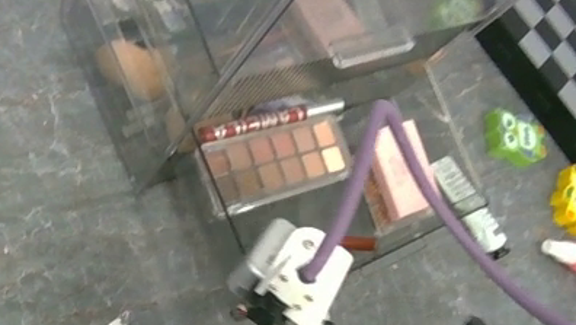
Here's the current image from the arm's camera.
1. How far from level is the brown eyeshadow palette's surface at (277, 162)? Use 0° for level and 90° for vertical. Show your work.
Normal (right, down, forward): x=0.54, y=-0.32, z=-0.78
Up: x=0.50, y=-0.40, z=-0.77
Result: 6°
